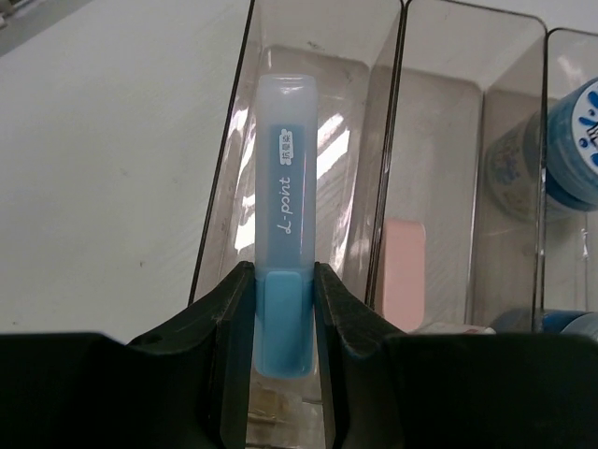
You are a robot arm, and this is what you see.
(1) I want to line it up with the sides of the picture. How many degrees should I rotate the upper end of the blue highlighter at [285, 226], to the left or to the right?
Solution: Turn it 1 deg to the left.
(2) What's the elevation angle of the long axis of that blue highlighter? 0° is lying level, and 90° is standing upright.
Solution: 10 deg.
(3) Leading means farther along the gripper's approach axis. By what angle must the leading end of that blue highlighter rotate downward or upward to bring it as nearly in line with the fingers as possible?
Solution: Turn it 39 deg downward.
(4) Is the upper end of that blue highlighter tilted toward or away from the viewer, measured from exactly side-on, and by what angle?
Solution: 0 deg.
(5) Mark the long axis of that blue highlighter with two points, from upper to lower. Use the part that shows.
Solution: [288, 74] and [283, 378]
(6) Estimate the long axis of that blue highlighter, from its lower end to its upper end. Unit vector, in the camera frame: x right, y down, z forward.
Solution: x=0.02, y=-1.00, z=0.01
